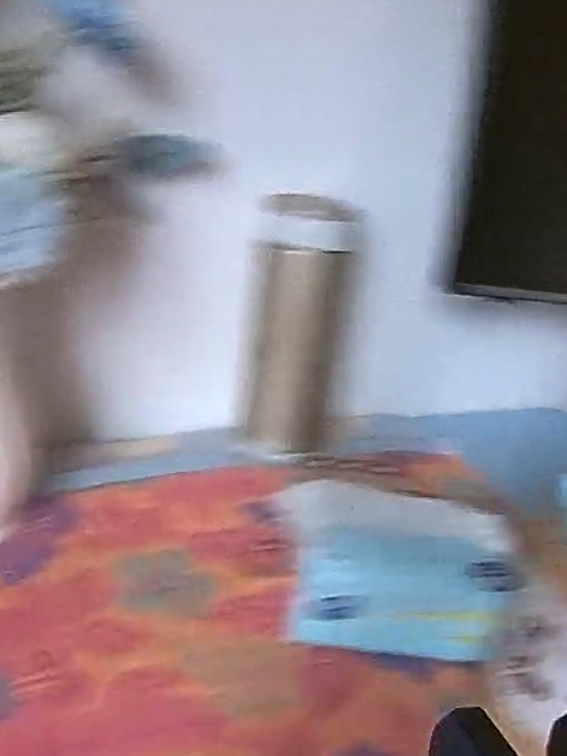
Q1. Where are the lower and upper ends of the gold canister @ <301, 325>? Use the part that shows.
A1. <283, 456> and <317, 195>

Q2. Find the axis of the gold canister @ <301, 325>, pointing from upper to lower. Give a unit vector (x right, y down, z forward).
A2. (-0.12, 0.90, 0.41)

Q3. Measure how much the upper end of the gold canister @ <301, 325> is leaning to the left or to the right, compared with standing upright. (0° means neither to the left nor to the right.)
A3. 3° left

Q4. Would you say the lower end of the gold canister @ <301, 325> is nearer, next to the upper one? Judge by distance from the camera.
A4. no

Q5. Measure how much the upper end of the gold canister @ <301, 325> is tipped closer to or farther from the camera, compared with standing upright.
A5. 2° closer

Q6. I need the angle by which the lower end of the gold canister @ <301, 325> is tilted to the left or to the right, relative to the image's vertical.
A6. 7° left

